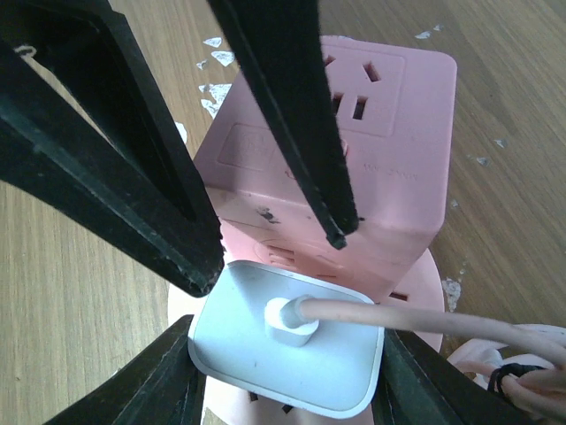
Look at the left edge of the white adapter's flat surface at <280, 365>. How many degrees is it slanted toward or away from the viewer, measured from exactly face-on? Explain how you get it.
Normal (right, down, forward): x=-0.03, y=-0.49, z=-0.87
Result: Away by 2 deg
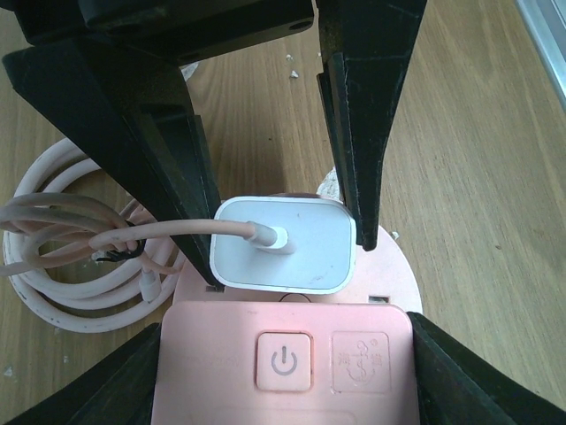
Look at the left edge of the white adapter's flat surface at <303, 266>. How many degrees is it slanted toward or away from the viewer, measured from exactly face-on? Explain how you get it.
Normal (right, down, forward): x=-0.14, y=-0.21, z=-0.97
Result: Away by 5 deg
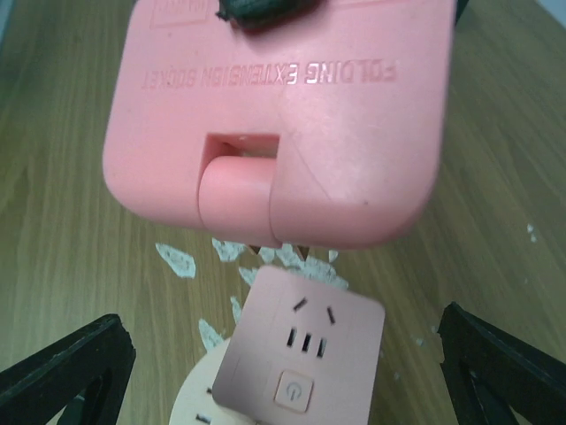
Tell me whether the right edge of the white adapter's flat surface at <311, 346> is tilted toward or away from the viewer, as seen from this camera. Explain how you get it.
Normal (right, down, forward): x=0.11, y=-0.54, z=-0.84
Result: Away
